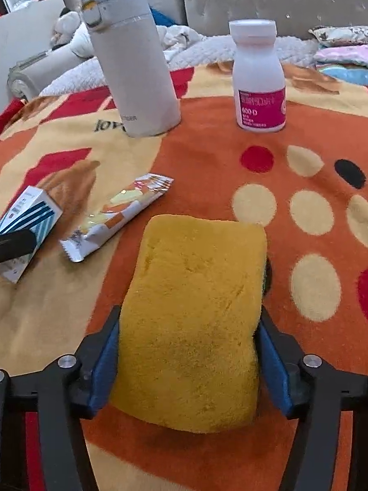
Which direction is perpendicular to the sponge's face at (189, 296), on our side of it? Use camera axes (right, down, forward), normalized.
(-0.12, -0.56, -0.82)
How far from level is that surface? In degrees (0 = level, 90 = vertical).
5 deg
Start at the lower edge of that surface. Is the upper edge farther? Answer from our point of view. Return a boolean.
true
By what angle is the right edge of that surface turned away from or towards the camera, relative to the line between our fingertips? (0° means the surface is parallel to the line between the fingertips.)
7 deg towards the camera
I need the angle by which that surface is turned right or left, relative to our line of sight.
6 deg left
